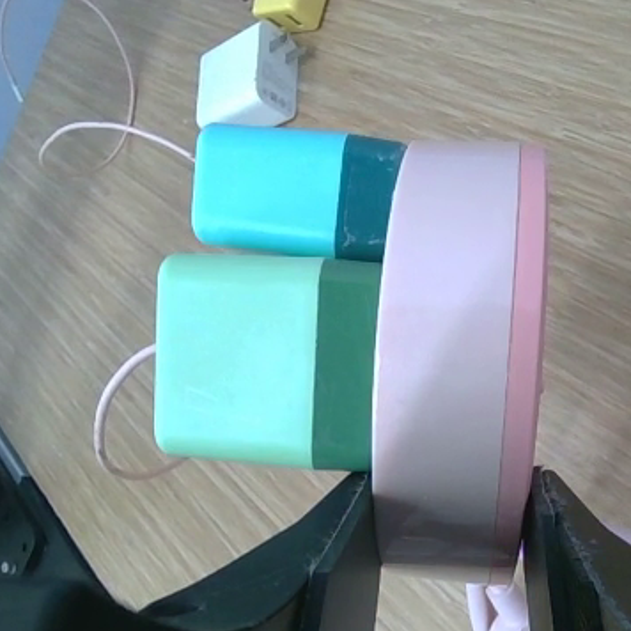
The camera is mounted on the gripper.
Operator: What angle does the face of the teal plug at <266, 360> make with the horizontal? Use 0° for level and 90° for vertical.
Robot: 32 degrees.
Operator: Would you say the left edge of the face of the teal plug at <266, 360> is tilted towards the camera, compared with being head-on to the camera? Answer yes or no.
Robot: No.
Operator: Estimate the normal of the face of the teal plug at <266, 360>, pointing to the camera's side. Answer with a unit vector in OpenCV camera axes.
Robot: (-0.28, -0.05, -0.96)
